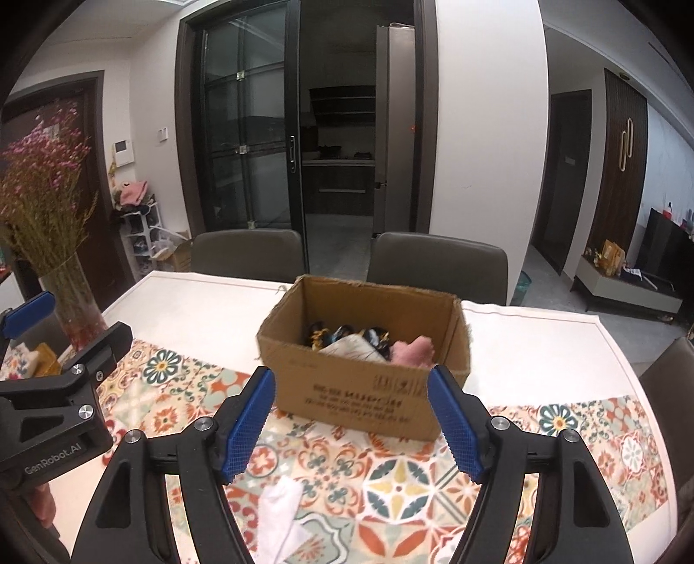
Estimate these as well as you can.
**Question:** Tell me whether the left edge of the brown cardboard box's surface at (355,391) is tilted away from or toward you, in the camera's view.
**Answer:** Away

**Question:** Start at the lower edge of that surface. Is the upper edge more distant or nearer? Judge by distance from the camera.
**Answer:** Nearer

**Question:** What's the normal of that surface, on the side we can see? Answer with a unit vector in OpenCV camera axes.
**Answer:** (-0.26, 0.50, -0.83)

